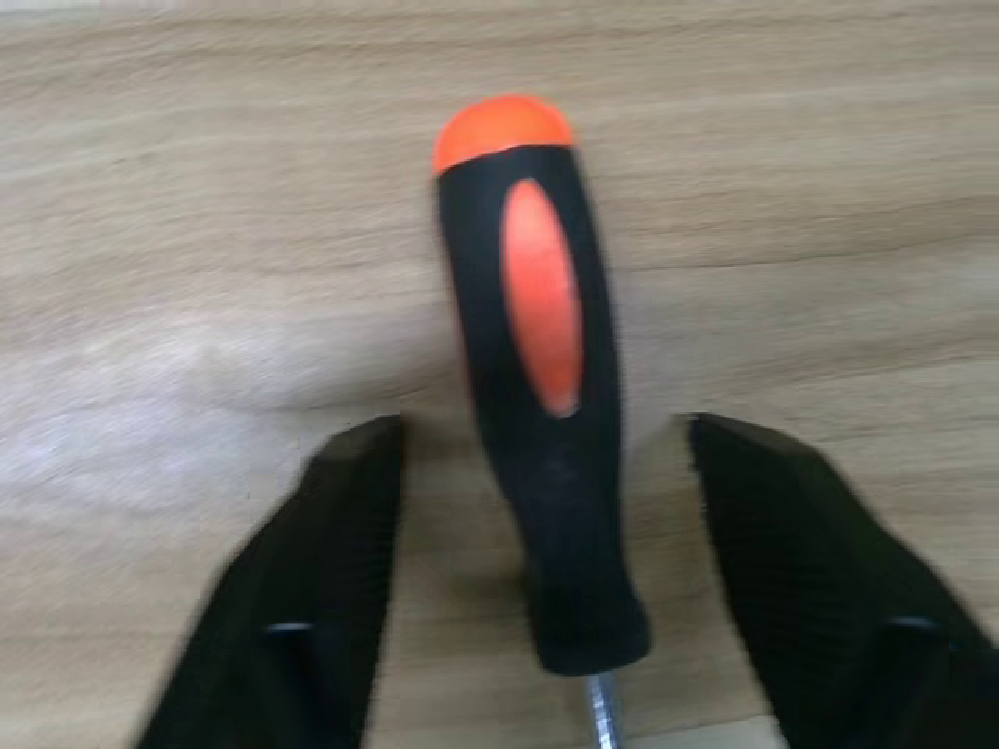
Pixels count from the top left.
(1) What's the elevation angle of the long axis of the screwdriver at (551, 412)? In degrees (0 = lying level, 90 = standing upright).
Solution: 1 degree
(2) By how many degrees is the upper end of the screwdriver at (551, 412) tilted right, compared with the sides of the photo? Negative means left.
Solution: -11
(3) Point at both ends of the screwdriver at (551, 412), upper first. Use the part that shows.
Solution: (491, 98) and (615, 747)
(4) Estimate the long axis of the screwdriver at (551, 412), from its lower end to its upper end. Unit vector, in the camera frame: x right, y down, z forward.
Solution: (-0.19, -0.98, -0.03)
